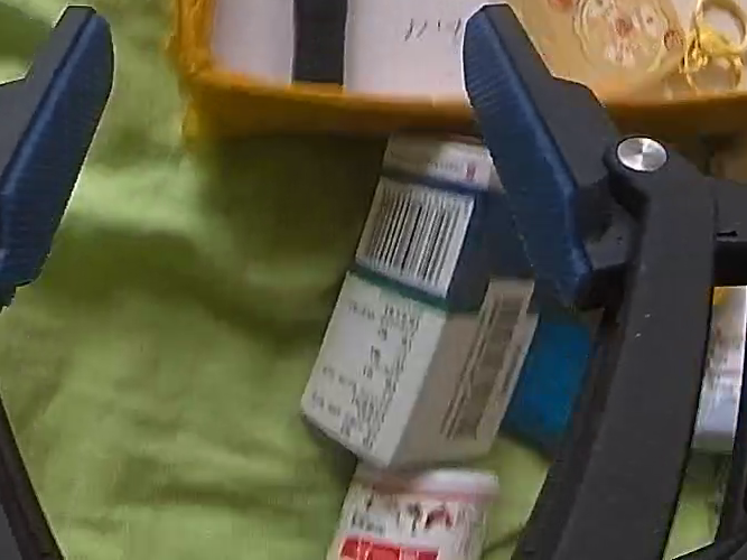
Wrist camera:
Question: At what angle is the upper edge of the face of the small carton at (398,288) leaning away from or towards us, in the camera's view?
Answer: away from us by 7°

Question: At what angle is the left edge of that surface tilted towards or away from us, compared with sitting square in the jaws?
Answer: away from us by 50°

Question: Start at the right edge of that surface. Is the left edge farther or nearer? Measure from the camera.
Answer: farther

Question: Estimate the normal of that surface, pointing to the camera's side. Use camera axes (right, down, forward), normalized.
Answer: (-0.69, -0.10, -0.72)

